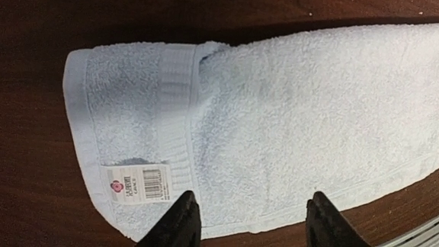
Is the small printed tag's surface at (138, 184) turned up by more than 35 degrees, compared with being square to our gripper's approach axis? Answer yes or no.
no
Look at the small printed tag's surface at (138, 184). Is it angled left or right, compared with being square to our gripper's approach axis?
right
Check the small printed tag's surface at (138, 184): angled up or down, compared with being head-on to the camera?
down
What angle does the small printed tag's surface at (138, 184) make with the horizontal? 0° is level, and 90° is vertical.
3 degrees
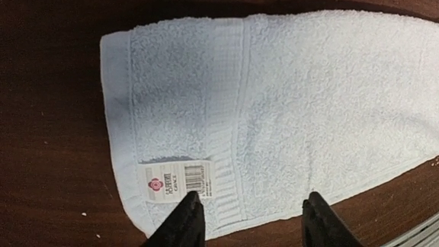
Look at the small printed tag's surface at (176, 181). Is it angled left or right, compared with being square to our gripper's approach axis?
right
